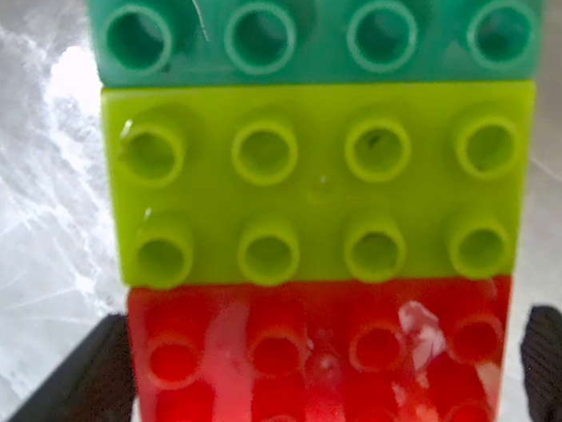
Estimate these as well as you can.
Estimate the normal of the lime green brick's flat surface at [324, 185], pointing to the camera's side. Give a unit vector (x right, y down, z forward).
x=-0.01, y=0.53, z=-0.85
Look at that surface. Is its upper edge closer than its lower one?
yes
